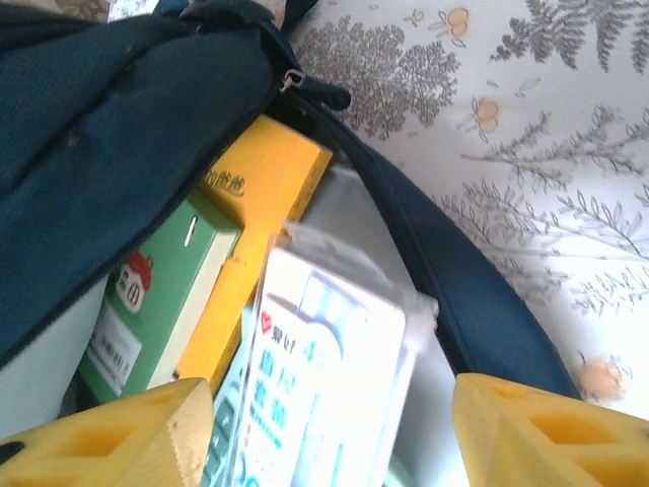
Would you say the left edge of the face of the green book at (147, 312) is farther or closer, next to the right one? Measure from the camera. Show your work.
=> Normal (right, down, forward): [-0.47, 0.04, -0.88]
Result: Farther
